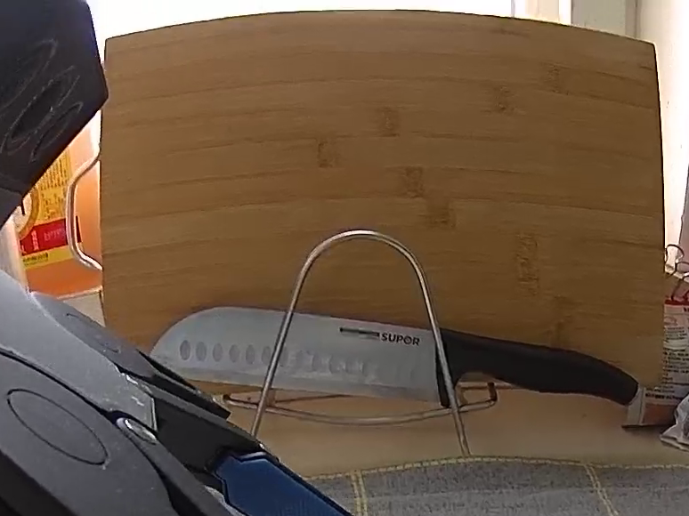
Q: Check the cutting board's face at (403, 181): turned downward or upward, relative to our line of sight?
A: up
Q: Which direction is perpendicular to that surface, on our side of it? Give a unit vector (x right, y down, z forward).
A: (0.03, -0.10, -0.99)
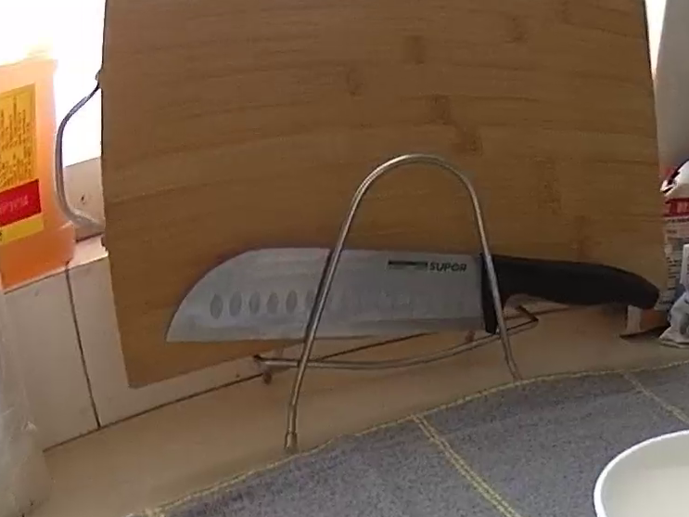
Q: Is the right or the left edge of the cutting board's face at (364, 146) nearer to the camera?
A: the left edge
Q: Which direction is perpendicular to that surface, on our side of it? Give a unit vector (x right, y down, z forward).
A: (0.31, -0.11, -0.94)
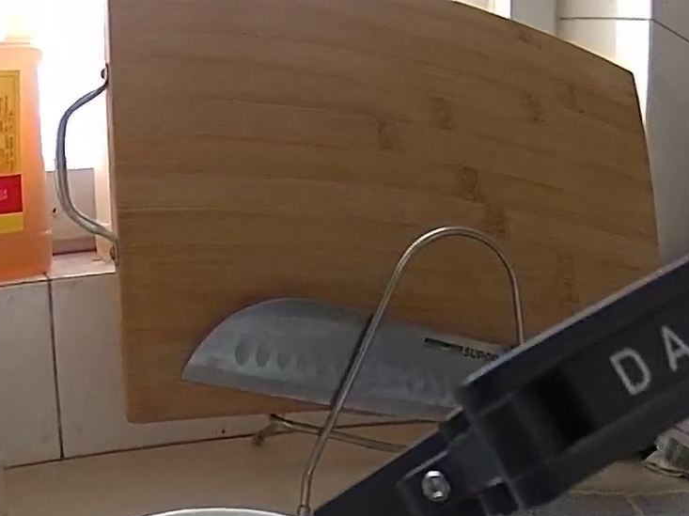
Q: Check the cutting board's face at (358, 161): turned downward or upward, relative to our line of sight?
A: up
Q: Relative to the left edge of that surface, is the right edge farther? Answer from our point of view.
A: yes
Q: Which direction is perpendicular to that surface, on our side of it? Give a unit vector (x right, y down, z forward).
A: (0.46, -0.17, -0.87)
